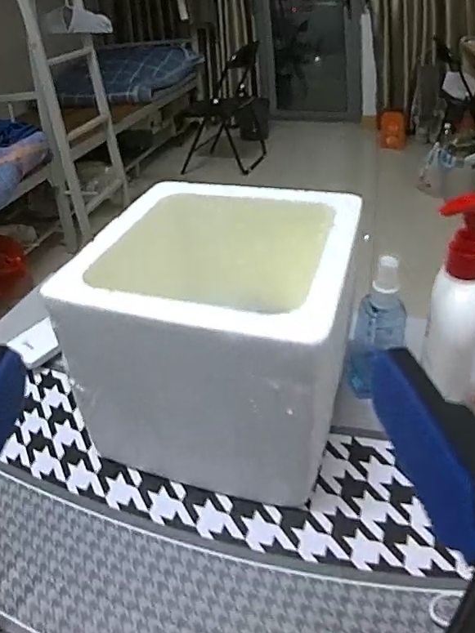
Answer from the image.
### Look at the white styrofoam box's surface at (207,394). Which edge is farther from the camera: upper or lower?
the lower edge

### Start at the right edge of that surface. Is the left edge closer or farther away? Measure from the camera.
farther away

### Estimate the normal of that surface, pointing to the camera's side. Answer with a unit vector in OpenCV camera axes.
(-0.31, 0.59, -0.75)

